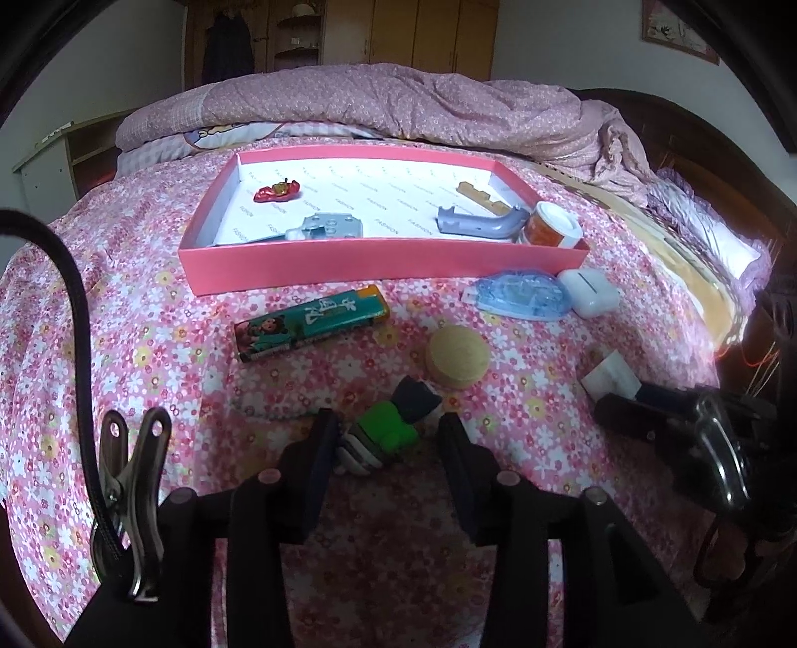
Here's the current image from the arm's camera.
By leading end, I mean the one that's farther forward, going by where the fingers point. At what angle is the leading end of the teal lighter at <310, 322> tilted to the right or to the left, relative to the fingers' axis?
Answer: Right by 68°.
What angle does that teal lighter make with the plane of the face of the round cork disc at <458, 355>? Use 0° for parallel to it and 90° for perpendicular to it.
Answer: 0°.
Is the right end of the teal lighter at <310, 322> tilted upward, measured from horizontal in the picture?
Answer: Yes.
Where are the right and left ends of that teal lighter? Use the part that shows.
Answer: <386, 301> and <234, 345>
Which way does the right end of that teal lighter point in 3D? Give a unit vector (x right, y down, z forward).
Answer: x=0.89, y=-0.26, z=0.36
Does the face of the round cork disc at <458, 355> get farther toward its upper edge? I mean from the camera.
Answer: Yes.
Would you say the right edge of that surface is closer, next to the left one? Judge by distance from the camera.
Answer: No.
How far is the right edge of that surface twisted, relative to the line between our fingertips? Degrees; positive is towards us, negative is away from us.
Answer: -7
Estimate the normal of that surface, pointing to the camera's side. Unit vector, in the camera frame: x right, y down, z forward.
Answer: x=0.17, y=-0.54, z=-0.83
